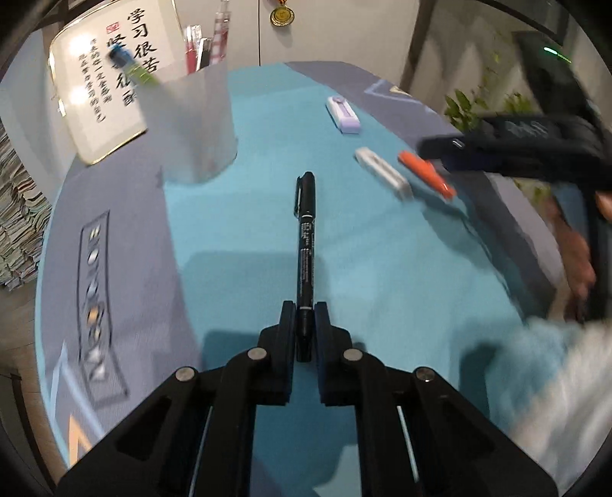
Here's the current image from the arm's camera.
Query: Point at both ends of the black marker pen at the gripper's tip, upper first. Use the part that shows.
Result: 306,171 and 304,362
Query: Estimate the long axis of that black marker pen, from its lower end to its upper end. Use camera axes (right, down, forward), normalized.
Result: (0.01, -0.86, 0.50)
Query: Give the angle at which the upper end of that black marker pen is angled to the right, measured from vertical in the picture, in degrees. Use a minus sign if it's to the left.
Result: 0
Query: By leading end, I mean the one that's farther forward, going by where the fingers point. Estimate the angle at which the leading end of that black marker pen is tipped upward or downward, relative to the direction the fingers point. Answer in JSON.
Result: {"direction": "up", "degrees": 45}
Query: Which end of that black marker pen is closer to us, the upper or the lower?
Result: lower
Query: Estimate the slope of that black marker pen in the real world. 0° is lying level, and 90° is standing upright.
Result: 1 degree
